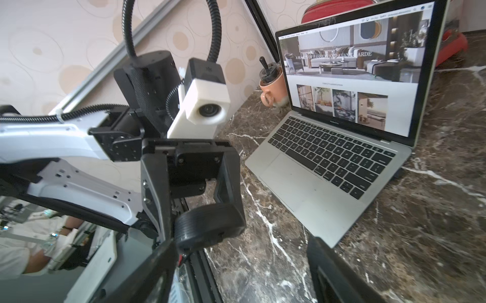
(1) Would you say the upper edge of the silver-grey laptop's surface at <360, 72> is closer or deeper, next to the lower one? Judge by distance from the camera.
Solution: closer
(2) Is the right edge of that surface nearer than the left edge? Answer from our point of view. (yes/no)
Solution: yes
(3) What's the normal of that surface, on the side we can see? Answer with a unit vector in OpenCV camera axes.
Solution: (-0.81, 0.55, -0.20)
